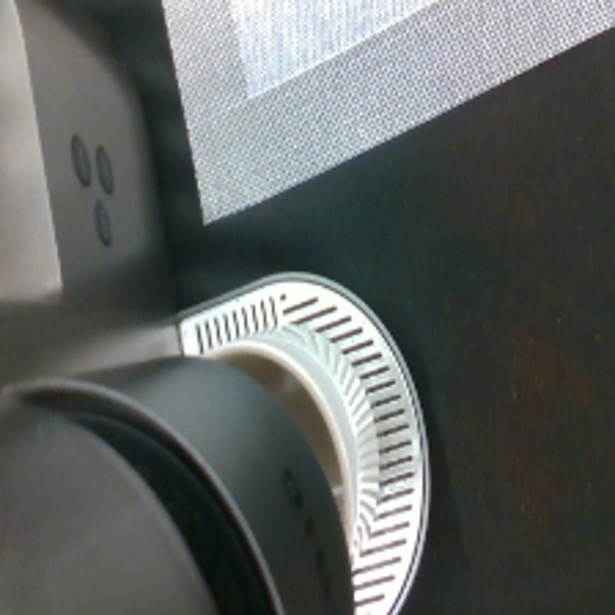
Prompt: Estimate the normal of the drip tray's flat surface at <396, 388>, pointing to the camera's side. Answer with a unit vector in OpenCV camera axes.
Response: x=-0.21, y=0.01, z=-0.98

